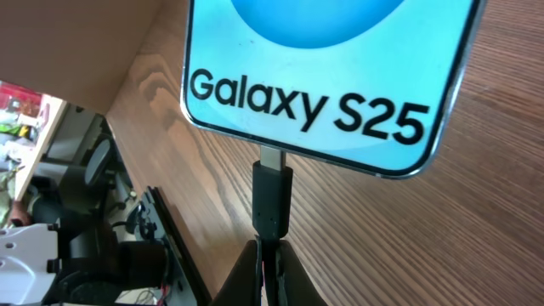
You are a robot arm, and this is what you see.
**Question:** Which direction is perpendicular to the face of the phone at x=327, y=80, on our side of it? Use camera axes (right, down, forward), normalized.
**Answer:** [-0.43, 0.11, -0.90]

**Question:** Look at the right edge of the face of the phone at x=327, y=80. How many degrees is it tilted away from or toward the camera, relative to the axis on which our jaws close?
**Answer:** 25 degrees toward.

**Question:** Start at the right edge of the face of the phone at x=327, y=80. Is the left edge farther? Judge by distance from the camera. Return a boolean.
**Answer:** True

